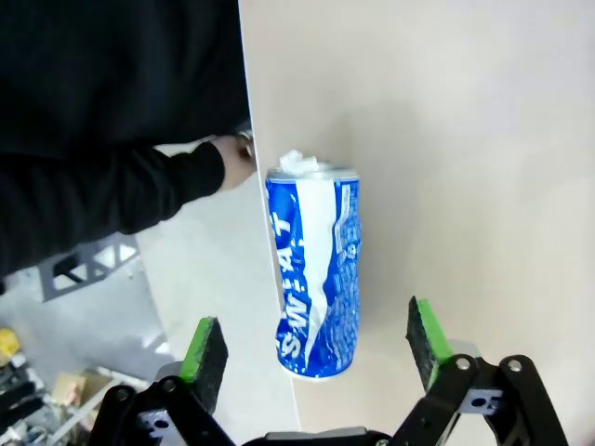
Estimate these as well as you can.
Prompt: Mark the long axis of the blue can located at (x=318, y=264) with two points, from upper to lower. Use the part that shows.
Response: (x=315, y=149) and (x=320, y=379)

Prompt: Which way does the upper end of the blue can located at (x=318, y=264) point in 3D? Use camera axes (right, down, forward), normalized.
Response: [-0.04, -0.95, -0.32]

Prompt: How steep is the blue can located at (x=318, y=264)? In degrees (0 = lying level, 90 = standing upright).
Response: 2°

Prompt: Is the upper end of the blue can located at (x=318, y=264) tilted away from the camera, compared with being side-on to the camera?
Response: no

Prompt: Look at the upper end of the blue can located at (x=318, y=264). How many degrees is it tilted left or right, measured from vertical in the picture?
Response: left by 1°

